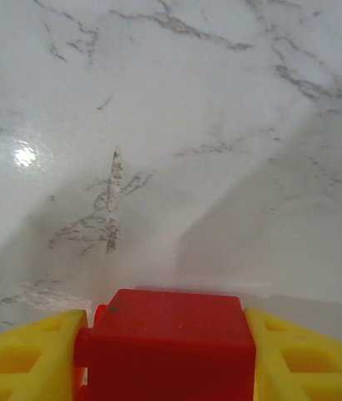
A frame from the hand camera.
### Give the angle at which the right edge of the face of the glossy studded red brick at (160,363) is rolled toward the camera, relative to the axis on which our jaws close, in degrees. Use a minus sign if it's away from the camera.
3

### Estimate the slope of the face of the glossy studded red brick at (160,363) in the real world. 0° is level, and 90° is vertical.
4°

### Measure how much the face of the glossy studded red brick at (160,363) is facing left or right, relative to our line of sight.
left by 4°

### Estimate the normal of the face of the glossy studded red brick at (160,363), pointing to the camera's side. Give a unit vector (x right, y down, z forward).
x=-0.03, y=0.07, z=-1.00

